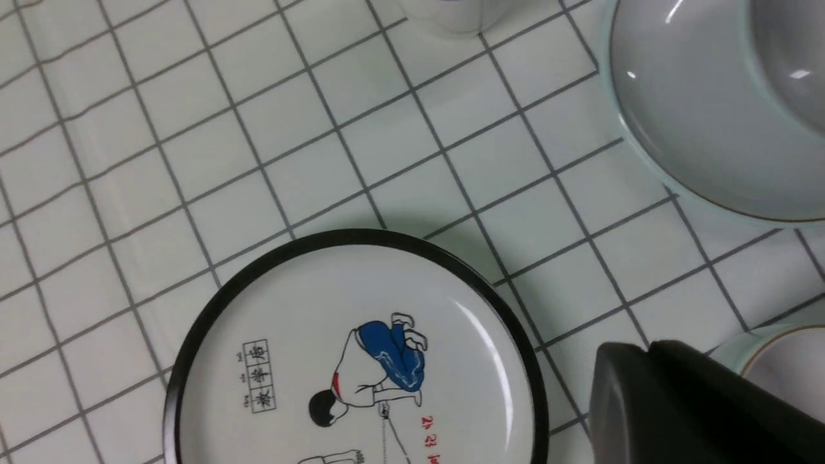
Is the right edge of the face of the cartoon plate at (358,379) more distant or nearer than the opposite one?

nearer

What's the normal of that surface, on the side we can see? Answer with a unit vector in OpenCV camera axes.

x=-0.08, y=-0.12, z=-0.99

